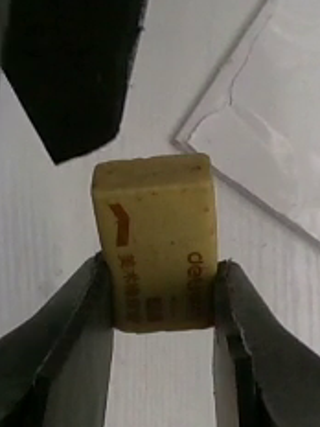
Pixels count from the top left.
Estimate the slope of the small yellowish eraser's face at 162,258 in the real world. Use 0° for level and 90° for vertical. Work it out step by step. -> Normal (right, down, forward): [-0.01, 0.54, -0.84]
Up: [0.13, -0.02, -0.99]
Result: 34°
